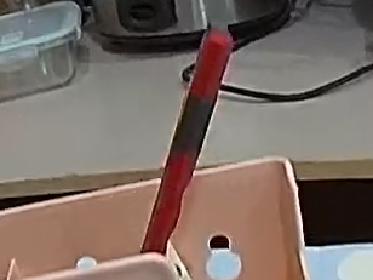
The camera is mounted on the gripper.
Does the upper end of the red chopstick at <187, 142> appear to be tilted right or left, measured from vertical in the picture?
right

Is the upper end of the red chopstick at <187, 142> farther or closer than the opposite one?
closer

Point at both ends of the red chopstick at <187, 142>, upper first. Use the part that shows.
<222, 30> and <152, 255>

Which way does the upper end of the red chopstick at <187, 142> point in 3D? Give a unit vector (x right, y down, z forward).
(0.28, -0.89, -0.36)

